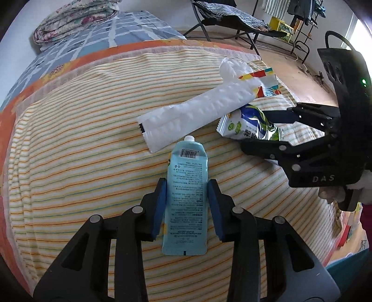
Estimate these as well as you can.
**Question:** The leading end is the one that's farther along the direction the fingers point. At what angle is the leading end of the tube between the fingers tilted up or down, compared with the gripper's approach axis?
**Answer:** 49° up.

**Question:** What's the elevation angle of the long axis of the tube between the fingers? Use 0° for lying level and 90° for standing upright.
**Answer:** 3°.

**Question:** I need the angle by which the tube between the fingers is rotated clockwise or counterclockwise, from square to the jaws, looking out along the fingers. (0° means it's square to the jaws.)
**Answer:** 4° clockwise.

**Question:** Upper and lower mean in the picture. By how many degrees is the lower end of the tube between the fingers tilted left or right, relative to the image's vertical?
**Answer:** 3° left.

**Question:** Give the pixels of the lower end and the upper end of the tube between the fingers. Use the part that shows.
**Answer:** (183, 256) and (189, 135)

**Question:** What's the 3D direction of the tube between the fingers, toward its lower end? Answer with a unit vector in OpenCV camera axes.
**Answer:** [-0.05, 0.91, -0.41]

